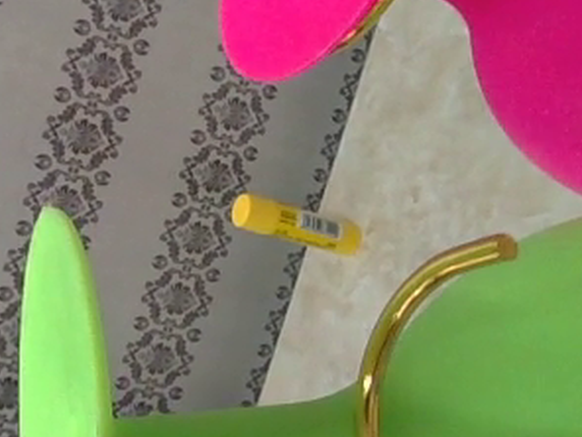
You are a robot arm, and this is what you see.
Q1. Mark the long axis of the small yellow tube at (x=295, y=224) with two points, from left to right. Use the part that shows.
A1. (x=232, y=207) and (x=361, y=242)

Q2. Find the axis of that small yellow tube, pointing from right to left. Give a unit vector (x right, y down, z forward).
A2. [-0.82, -0.22, -0.53]

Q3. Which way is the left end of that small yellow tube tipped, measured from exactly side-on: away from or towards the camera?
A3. towards the camera

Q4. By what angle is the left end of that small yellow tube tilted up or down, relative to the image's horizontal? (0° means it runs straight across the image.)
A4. 15° up

